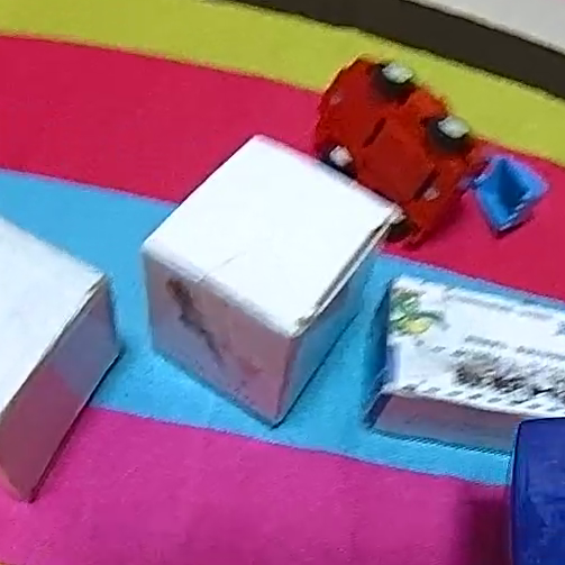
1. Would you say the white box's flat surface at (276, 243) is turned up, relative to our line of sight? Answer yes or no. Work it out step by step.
Normal (right, down, forward): [0.11, -0.57, -0.81]
Result: Yes.
